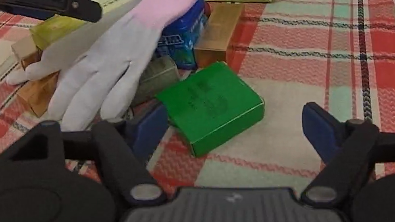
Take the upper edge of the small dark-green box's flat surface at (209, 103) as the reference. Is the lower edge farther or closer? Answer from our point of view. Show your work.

Normal (right, down, forward): (-0.18, -0.63, -0.75)
Result: closer

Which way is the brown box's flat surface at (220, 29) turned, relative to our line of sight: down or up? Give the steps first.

Normal (right, down, forward): (-0.16, -0.64, -0.75)
Result: up

